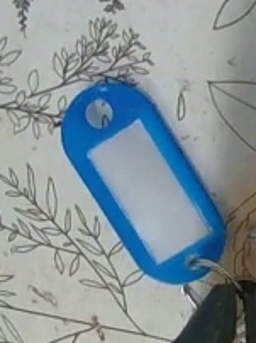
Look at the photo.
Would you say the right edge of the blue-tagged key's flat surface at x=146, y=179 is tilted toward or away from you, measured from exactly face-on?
Toward
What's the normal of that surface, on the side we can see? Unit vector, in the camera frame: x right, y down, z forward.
x=-0.41, y=0.24, z=-0.88
